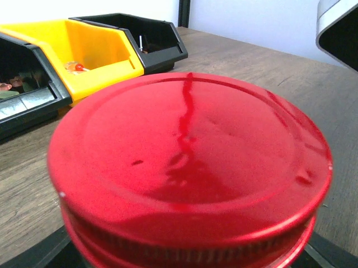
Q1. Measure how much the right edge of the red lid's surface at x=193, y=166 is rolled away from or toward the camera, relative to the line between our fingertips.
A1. 2 deg away

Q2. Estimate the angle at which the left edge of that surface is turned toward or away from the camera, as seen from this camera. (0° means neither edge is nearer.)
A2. 5 deg toward

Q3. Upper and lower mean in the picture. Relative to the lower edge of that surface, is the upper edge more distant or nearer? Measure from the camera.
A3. more distant

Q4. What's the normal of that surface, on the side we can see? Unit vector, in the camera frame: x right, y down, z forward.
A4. (0.02, -0.74, -0.68)

